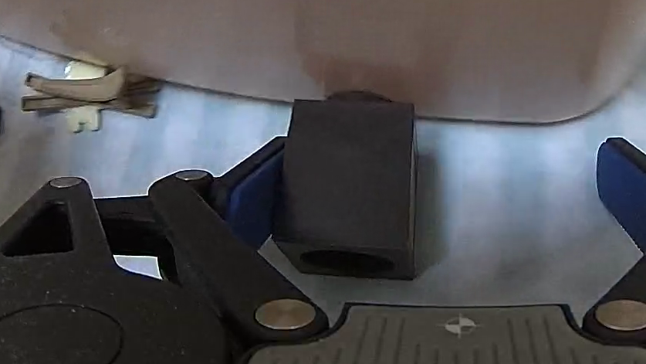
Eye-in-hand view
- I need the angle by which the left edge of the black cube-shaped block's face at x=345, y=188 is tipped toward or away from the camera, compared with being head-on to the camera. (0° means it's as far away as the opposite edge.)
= away from the camera by 10°
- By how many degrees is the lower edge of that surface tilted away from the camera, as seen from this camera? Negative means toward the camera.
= -15
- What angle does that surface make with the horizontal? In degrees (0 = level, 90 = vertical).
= 3°
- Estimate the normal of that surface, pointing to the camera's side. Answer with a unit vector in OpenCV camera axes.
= [-0.19, -0.26, -0.95]
